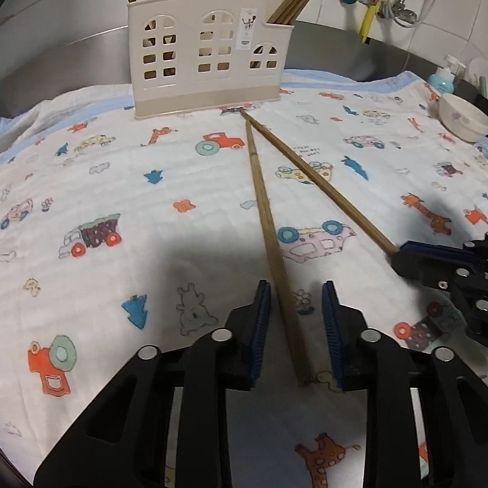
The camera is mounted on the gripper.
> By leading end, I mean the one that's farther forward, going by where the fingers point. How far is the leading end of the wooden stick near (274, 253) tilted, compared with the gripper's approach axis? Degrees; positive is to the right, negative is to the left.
-17
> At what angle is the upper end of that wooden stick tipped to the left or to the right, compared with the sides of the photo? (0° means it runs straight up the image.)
13° left
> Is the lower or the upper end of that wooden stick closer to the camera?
Lower
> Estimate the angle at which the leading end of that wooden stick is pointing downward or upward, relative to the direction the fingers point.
37° up
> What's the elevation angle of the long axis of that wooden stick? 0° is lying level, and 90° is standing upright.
0°
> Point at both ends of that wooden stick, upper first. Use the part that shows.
(246, 118) and (307, 385)
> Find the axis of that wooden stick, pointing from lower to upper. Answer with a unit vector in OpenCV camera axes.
(-0.11, -0.81, 0.57)
